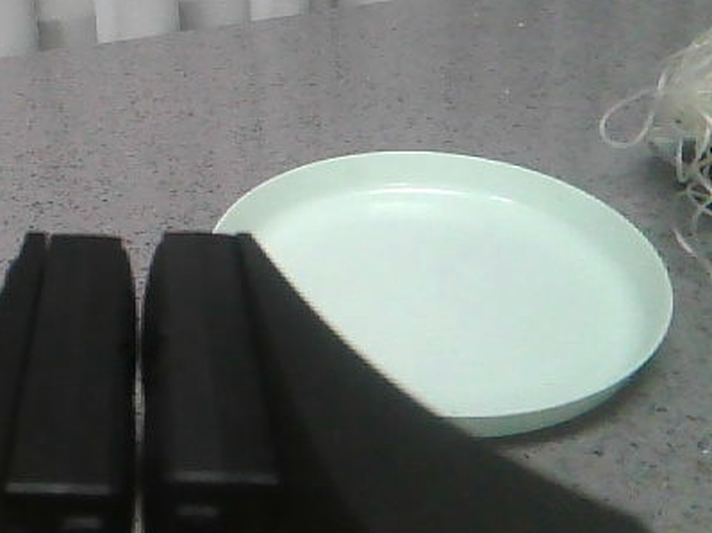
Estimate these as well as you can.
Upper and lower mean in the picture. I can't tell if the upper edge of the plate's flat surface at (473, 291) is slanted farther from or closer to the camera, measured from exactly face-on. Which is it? Farther.
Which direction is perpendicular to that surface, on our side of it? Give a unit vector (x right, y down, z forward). (-0.01, -0.81, -0.59)
